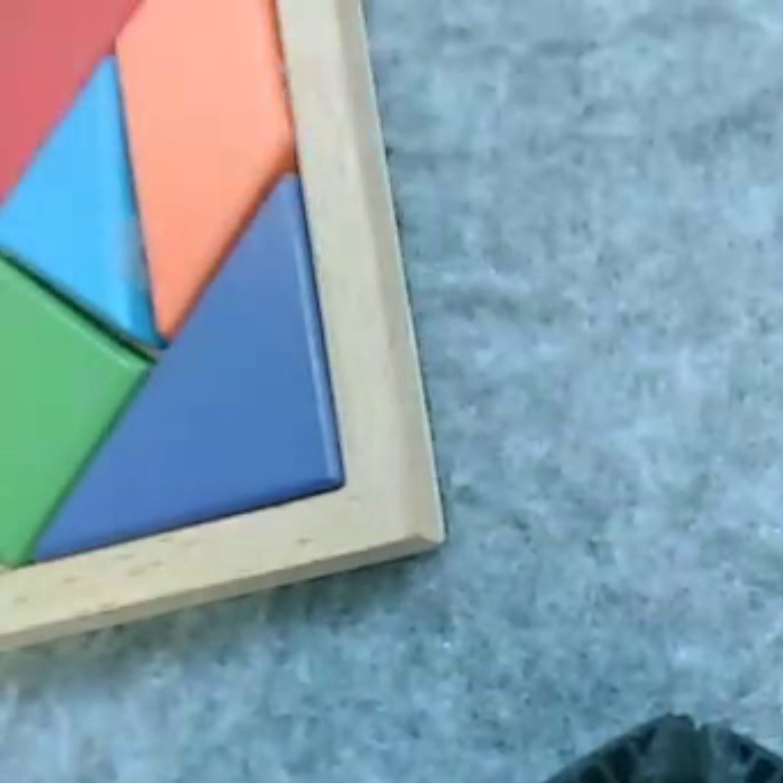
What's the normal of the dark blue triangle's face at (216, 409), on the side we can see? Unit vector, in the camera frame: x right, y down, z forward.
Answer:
[-0.45, -0.28, -0.85]
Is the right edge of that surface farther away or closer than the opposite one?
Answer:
Closer
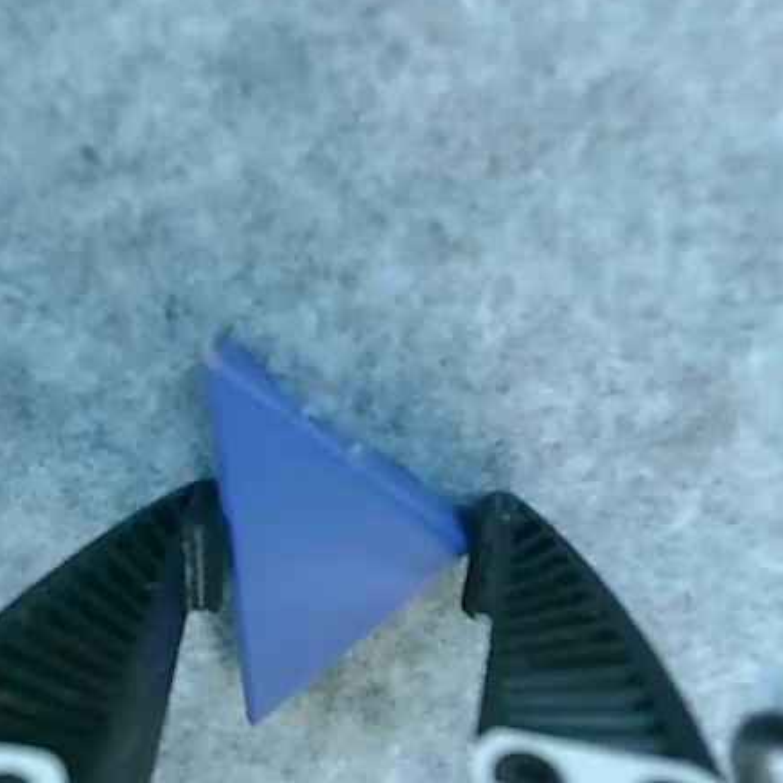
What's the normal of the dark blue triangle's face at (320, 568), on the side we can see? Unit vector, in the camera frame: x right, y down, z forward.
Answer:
[0.13, 0.47, -0.87]
